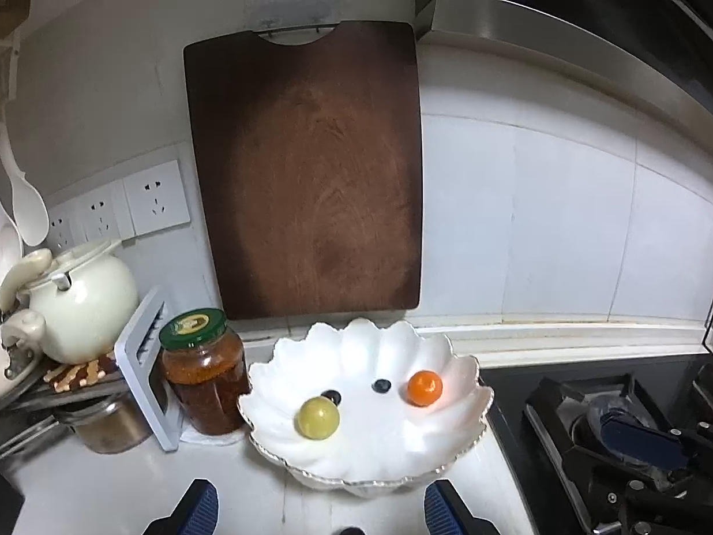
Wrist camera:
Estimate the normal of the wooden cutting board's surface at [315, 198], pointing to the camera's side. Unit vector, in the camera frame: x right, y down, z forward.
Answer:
x=0.08, y=0.32, z=-0.94
